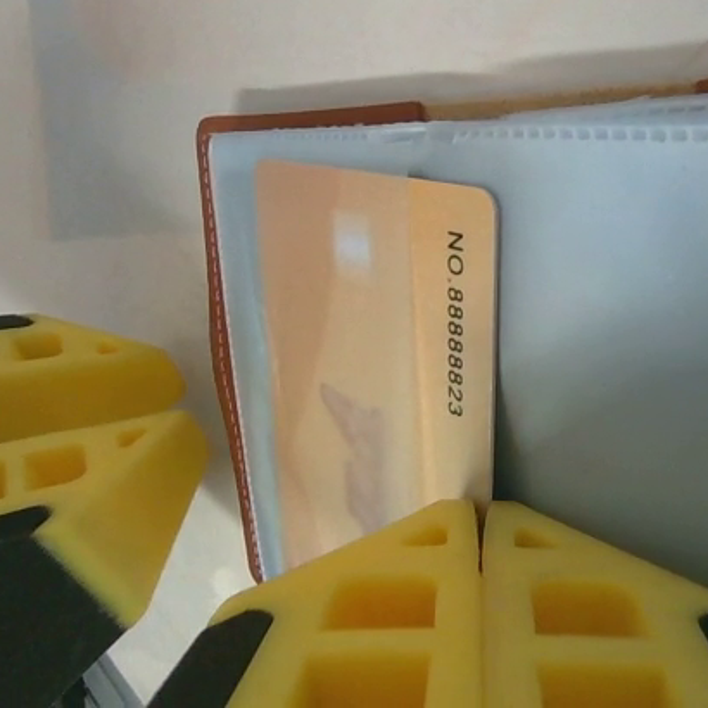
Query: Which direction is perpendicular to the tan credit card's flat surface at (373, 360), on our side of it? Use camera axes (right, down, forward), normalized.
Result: (-0.79, 0.25, -0.56)
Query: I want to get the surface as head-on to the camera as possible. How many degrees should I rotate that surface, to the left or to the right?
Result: Turn it 53° to the right.
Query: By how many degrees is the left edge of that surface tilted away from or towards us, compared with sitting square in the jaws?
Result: 42° away from us.
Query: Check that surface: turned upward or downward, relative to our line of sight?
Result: Downward.
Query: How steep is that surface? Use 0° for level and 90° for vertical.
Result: 2°.
